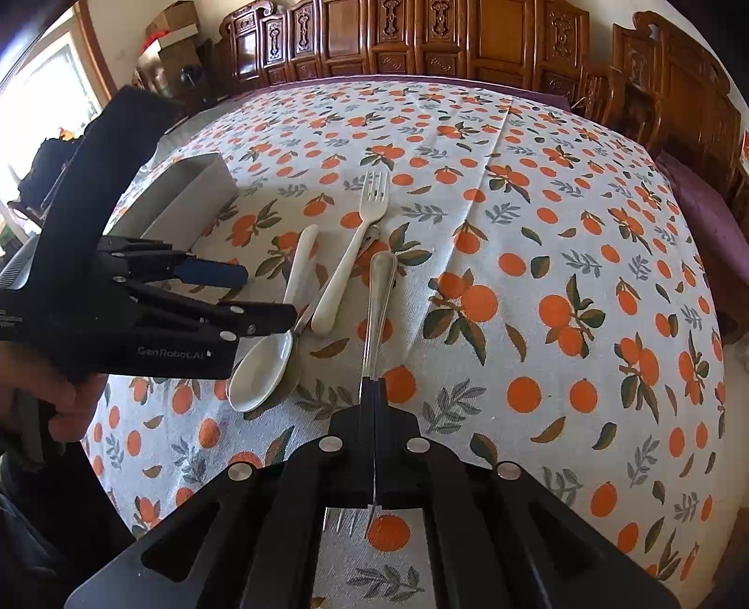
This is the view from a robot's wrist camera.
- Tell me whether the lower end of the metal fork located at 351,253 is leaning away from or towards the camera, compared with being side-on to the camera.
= towards
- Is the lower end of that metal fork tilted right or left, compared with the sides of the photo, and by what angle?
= left by 23°
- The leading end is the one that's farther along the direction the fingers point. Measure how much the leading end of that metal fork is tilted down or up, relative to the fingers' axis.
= up by 44°
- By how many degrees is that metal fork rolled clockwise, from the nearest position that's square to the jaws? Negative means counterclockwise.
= 21
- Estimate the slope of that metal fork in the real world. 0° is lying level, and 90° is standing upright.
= 3°
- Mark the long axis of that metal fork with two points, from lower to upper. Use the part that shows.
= 317,335 and 387,173
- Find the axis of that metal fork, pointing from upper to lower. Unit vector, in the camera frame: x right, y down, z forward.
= (-0.25, 0.80, -0.54)
